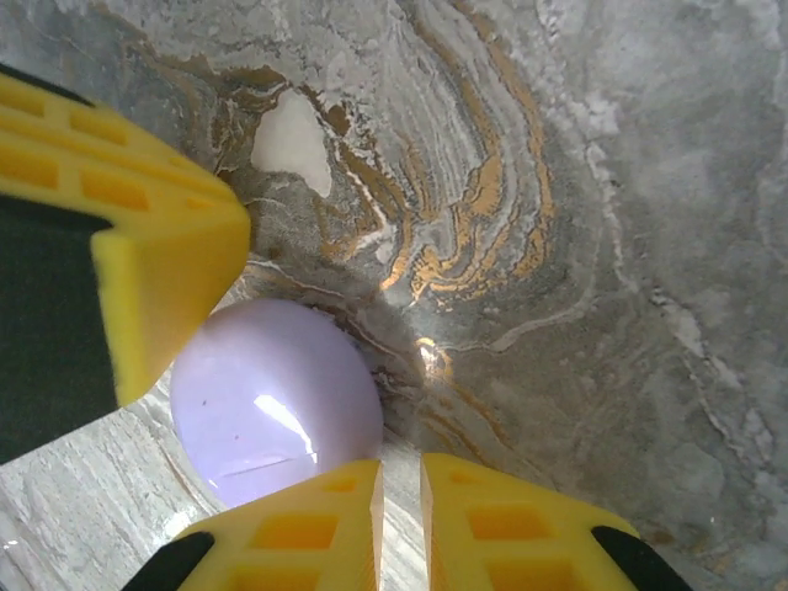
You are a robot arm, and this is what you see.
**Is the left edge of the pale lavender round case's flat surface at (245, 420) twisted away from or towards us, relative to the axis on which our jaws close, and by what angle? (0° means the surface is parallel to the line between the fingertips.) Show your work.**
Normal (right, down, forward): x=-0.45, y=0.23, z=-0.86
Line between the fingertips: x=1.00, y=-0.02, z=-0.01
Result: away from us by 27 degrees

